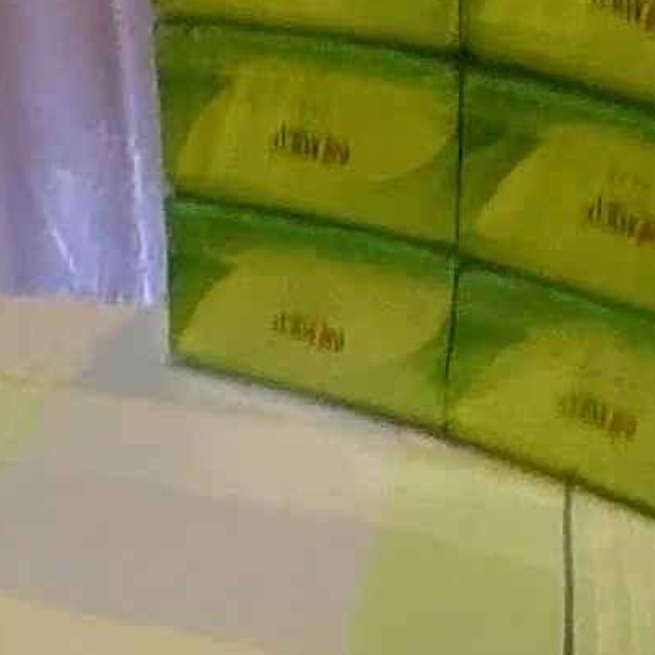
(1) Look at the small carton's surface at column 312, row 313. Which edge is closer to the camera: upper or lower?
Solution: the upper edge
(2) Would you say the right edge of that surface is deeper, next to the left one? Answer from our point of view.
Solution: nope
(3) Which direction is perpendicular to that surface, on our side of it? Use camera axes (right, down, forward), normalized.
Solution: (-0.29, 0.21, -0.93)
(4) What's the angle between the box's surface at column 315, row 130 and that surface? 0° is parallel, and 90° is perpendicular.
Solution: 1 deg
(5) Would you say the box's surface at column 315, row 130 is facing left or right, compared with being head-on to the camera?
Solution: left
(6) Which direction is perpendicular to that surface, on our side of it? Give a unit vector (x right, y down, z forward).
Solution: (-0.29, 0.23, -0.93)
